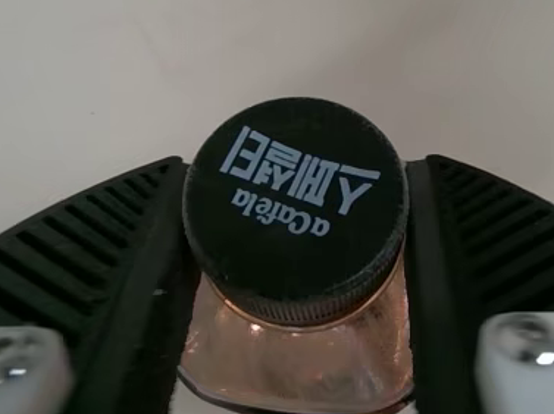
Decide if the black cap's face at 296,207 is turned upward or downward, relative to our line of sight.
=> up
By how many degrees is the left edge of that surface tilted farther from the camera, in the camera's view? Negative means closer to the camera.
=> 5
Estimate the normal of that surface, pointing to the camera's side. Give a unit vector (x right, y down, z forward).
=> (-0.10, -0.41, -0.91)
